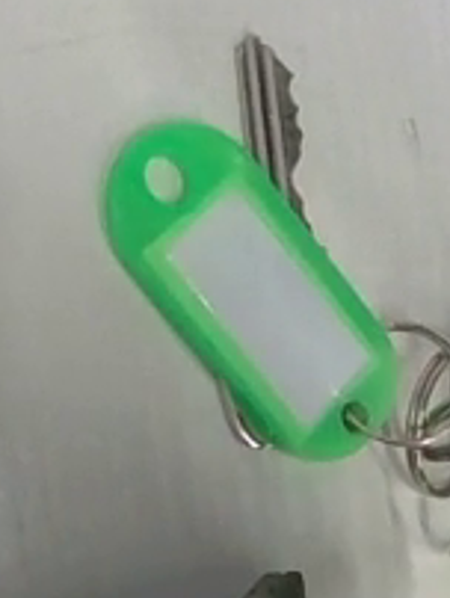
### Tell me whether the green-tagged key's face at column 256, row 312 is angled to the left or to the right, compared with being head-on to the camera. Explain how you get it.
Normal (right, down, forward): (0.55, -0.11, -0.83)
Result: To the right

